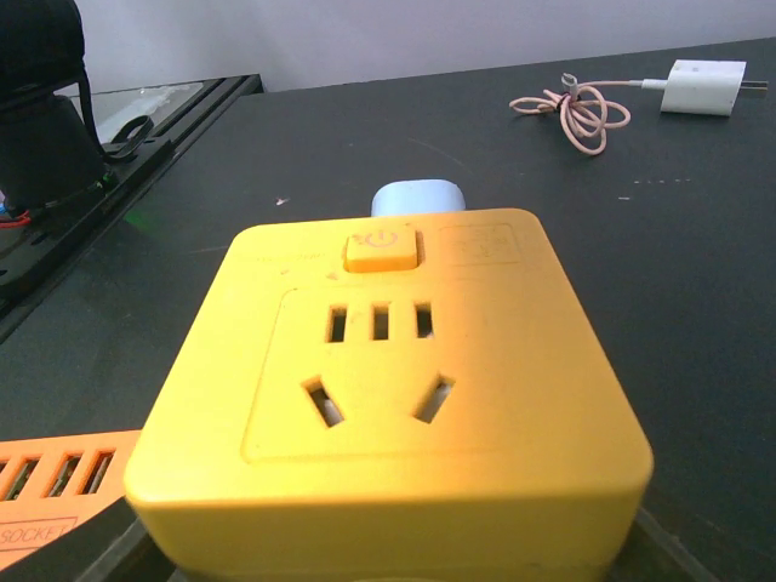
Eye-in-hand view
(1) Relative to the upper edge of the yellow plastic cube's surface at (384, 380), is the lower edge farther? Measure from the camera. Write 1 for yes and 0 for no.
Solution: 0
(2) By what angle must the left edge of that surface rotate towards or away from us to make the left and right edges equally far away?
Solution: Turn it towards us by 5 degrees
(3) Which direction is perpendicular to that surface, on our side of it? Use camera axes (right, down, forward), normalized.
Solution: x=-0.06, y=-0.75, z=-0.66
